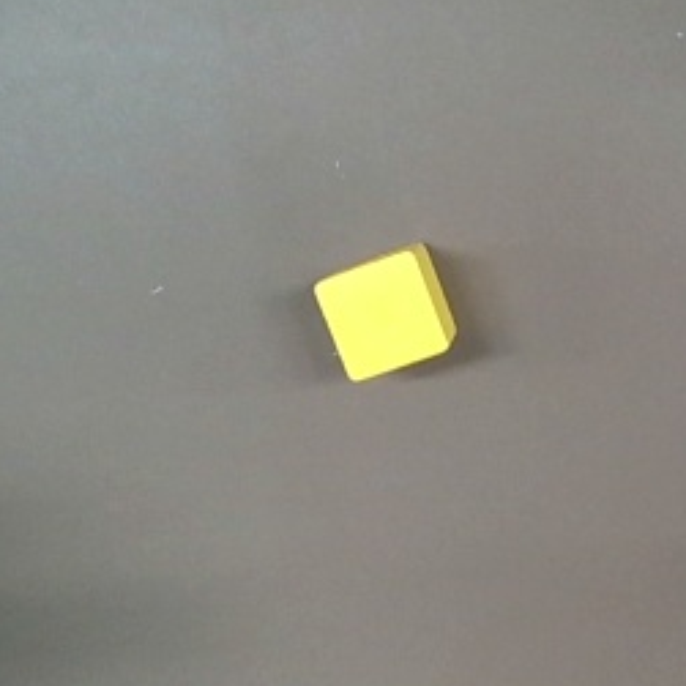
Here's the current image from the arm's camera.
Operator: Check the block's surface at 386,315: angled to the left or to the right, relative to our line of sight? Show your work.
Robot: Normal (right, down, forward): (-0.21, 0.11, -0.97)
Result: Left.
